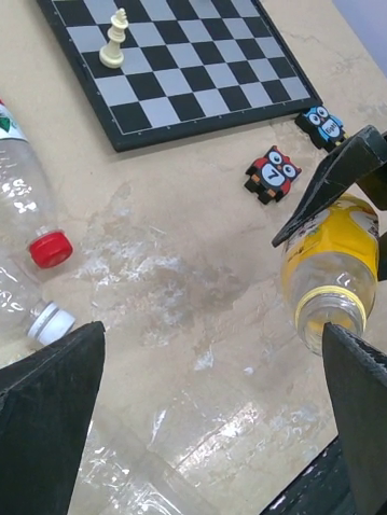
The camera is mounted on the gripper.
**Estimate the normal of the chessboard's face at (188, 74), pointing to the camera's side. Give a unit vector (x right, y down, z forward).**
x=0.33, y=-0.36, z=-0.87

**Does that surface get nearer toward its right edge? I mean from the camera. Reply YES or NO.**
NO

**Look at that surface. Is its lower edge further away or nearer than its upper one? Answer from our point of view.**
Nearer

